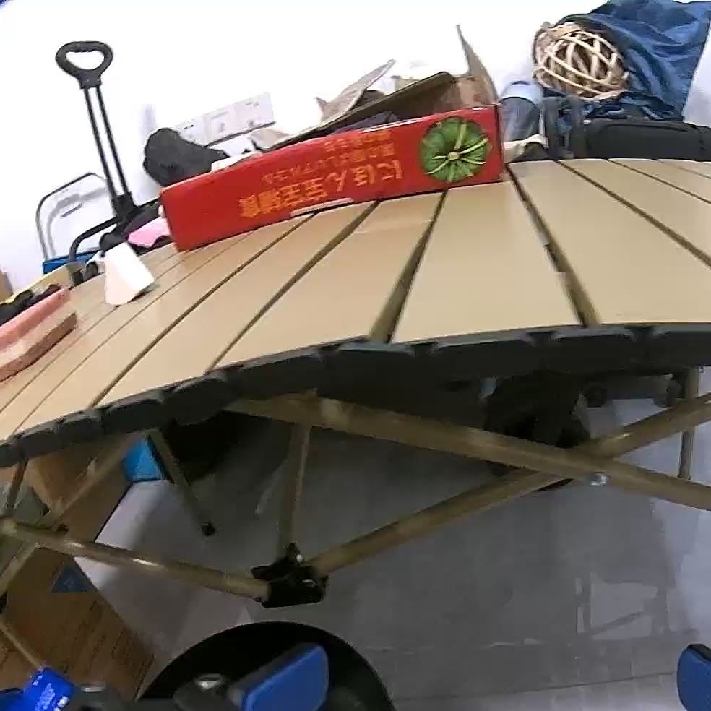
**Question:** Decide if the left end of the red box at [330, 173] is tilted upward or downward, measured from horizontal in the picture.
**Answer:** downward

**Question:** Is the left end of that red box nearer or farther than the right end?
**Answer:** farther

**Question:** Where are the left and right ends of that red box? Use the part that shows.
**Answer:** [166, 226] and [500, 144]

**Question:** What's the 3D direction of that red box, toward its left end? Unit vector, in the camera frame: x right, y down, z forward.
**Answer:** [-0.94, 0.13, 0.32]

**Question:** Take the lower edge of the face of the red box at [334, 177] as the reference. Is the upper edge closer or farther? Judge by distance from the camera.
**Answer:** closer

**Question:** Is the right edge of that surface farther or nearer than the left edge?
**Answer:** nearer

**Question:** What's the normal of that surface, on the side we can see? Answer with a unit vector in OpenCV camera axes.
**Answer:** [-0.22, 0.49, -0.85]

